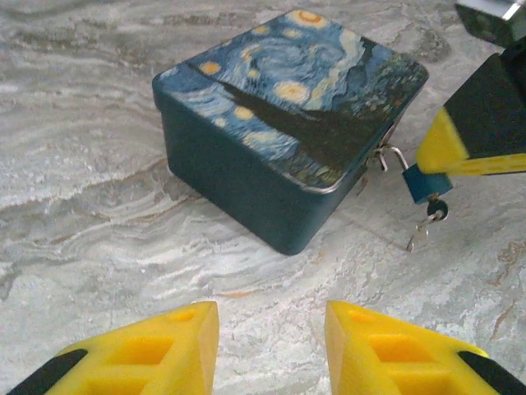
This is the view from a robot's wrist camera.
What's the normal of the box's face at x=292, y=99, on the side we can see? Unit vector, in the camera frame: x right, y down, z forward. (0.12, -0.57, -0.81)
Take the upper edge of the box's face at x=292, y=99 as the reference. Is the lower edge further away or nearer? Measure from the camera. Nearer.
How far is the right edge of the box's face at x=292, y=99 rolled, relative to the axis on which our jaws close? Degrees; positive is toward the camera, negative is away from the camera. -8
